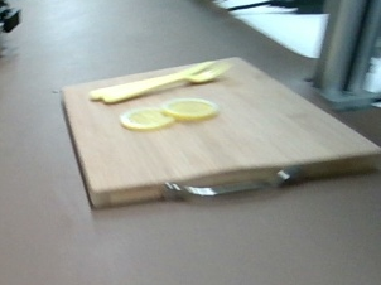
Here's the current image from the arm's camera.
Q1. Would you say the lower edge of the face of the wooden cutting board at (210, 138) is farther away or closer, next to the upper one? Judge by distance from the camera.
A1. Closer.

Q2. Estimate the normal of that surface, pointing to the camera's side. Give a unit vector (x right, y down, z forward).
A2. x=0.02, y=-0.92, z=-0.40

